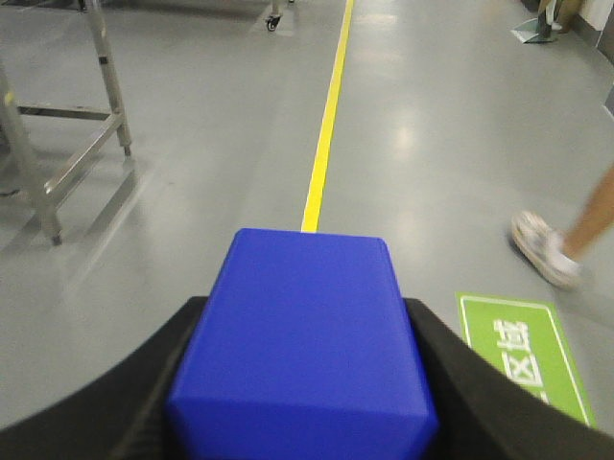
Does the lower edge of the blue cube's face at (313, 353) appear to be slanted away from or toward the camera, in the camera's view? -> toward
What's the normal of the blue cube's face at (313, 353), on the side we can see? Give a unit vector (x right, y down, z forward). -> x=0.05, y=-0.89, z=-0.45
